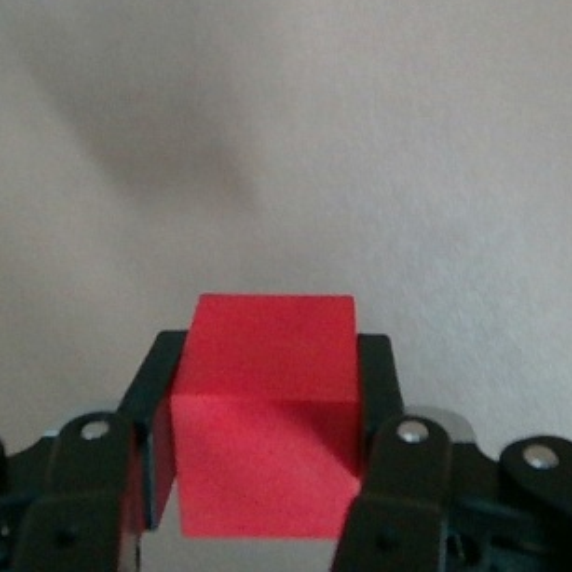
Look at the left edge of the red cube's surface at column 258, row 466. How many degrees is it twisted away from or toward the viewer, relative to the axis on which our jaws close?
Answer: 2° away
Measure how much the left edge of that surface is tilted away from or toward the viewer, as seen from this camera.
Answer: 7° away
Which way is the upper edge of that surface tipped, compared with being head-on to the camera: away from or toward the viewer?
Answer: toward
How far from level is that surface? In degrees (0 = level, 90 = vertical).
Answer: 6°
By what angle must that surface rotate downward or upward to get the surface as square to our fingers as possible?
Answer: turn it 8° up
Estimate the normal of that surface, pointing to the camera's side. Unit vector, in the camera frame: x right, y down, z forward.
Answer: (-0.07, 0.42, -0.90)
